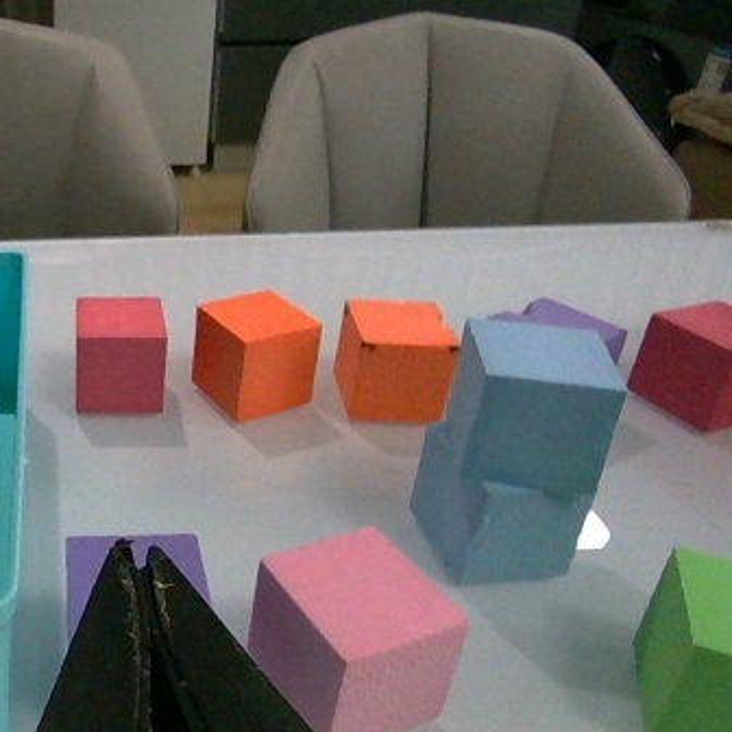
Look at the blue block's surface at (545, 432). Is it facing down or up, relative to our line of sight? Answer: down
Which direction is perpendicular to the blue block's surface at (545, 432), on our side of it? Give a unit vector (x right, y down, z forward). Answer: [0.00, 0.49, -0.87]
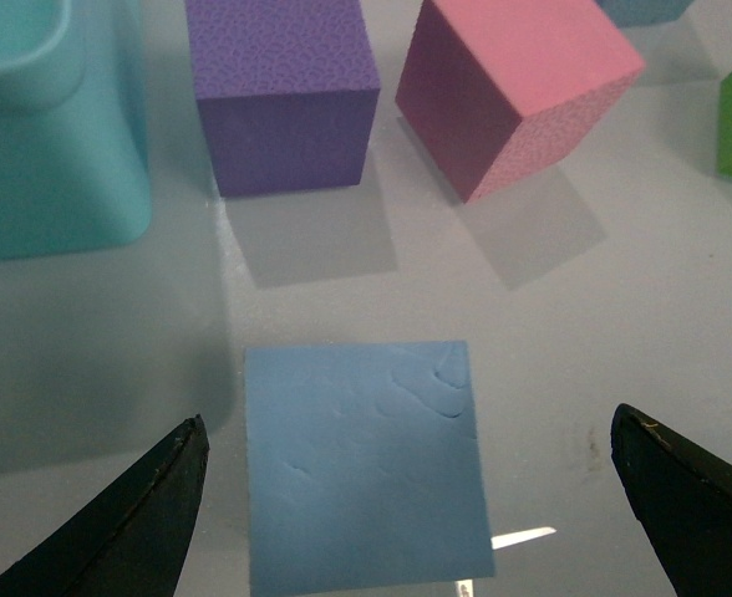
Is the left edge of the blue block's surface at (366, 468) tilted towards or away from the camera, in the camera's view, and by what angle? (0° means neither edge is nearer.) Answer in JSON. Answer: {"direction": "towards", "degrees": 8}
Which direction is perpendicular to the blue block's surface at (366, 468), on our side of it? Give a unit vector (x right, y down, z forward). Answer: [0.14, -0.36, -0.92]
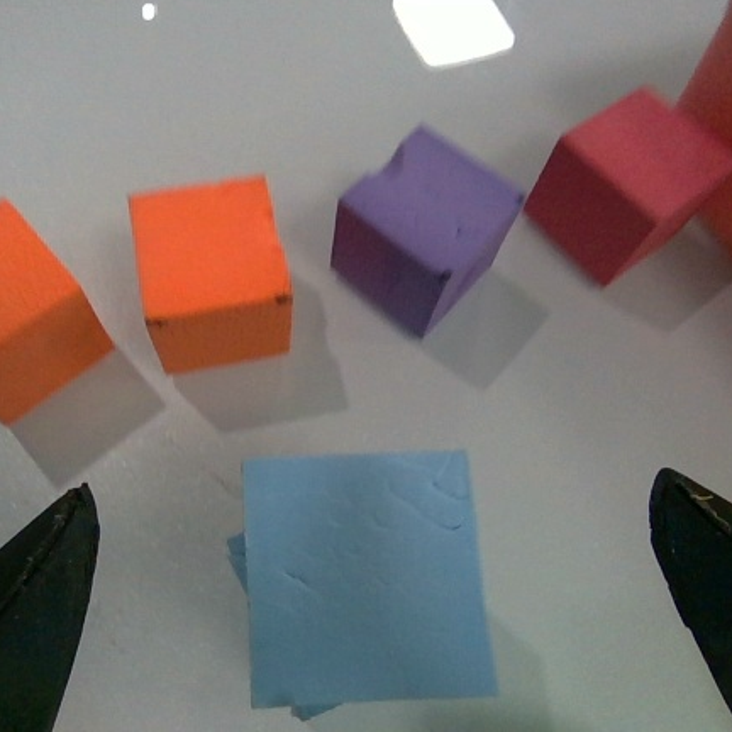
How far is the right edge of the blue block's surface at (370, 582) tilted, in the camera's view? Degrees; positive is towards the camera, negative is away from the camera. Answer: -7
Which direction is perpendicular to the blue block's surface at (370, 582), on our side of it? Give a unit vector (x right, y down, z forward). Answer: [0.11, -0.39, -0.92]
